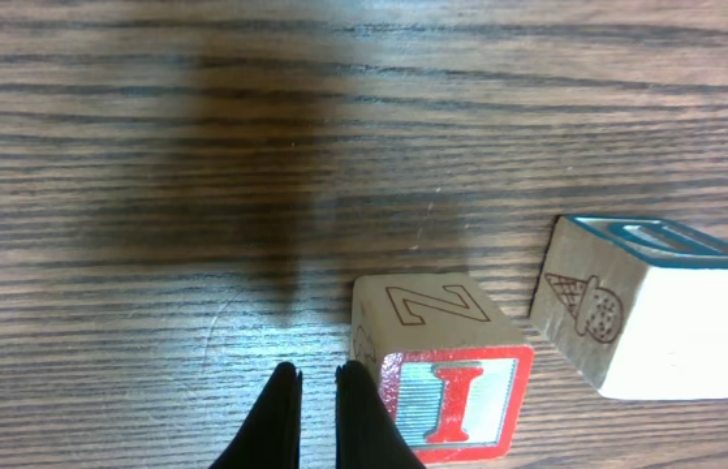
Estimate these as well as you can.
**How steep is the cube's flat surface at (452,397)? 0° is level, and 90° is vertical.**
4°

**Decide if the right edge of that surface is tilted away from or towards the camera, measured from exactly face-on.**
Away

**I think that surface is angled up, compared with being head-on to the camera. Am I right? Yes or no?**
No

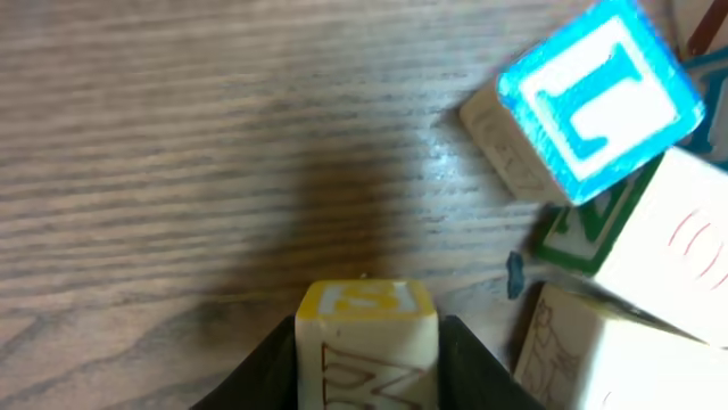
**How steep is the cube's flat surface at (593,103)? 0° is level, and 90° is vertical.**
1°

